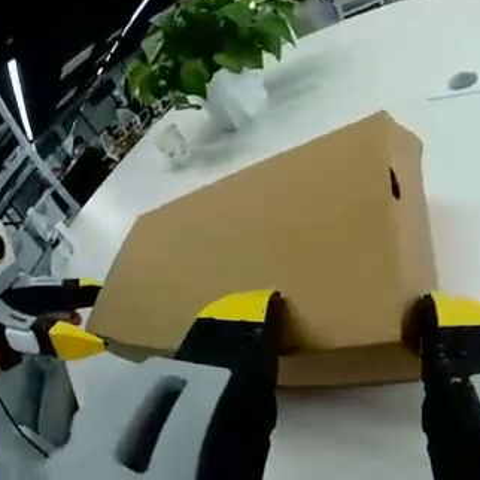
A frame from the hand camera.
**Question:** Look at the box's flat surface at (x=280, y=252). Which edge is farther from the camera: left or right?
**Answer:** Left.

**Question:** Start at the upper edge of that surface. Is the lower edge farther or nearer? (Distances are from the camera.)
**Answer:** Nearer.

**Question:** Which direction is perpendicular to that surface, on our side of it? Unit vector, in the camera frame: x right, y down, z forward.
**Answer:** (-0.64, -0.57, -0.51)

